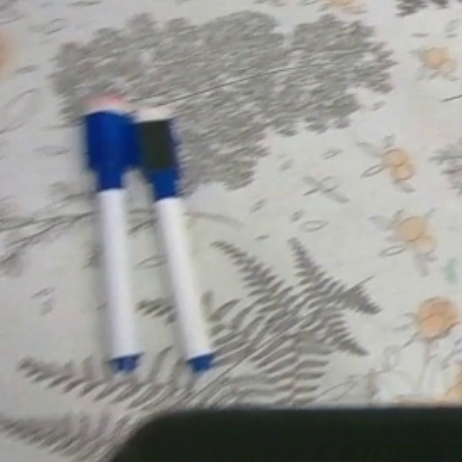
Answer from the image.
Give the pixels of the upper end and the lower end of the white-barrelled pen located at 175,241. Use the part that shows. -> 149,109 and 201,372
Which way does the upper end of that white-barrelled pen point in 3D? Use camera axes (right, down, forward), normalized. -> (-0.18, -0.95, 0.26)
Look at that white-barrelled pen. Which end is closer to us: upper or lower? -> Lower
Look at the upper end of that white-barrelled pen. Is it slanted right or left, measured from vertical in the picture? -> Left
